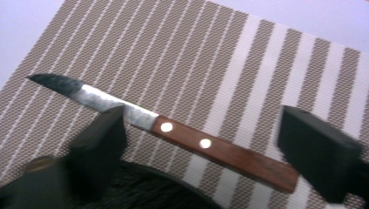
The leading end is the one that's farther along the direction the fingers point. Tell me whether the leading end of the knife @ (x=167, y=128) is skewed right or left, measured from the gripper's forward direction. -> left
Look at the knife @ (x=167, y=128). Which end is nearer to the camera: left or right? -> the right end
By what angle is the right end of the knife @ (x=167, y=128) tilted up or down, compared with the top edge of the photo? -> 23 degrees down
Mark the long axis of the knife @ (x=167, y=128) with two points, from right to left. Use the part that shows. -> (x=296, y=183) and (x=32, y=70)
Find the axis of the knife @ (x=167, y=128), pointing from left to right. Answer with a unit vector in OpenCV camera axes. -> (0.91, 0.35, -0.20)
